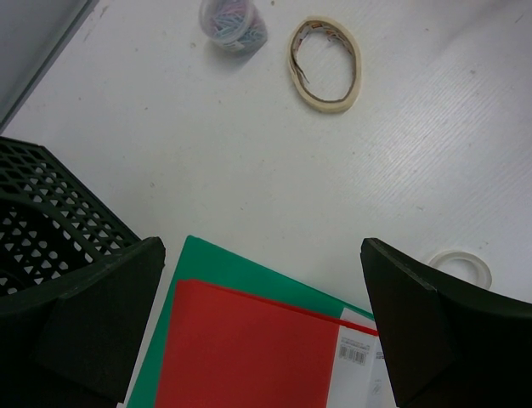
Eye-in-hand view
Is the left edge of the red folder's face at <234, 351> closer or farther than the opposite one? farther
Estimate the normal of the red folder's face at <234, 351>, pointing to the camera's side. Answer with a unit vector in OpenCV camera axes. x=-0.41, y=-0.10, z=-0.91
